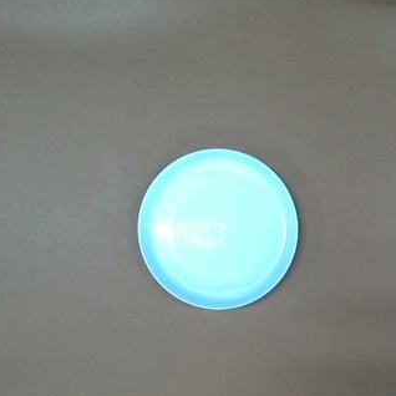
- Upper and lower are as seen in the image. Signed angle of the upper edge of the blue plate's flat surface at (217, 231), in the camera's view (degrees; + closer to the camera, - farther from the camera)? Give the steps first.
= Normal (right, down, forward): (-0.14, -0.12, -0.98)
Result: -3
